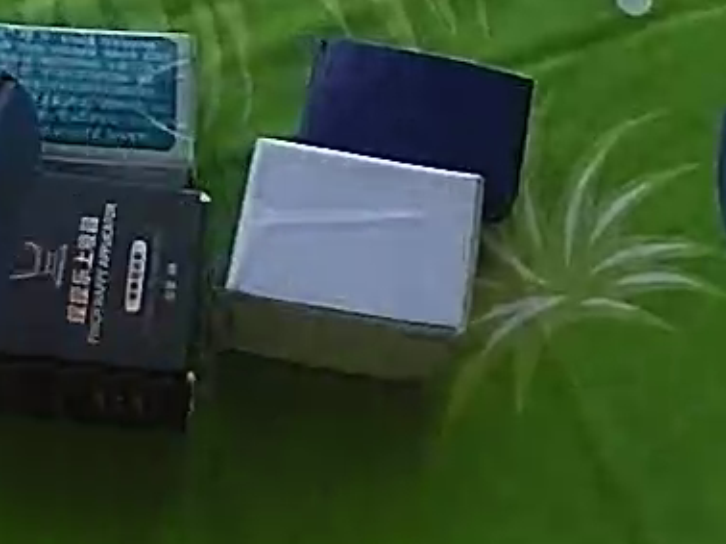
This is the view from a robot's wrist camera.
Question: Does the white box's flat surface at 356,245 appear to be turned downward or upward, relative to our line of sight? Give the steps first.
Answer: Normal (right, down, forward): (0.15, -0.32, -0.94)
Result: up

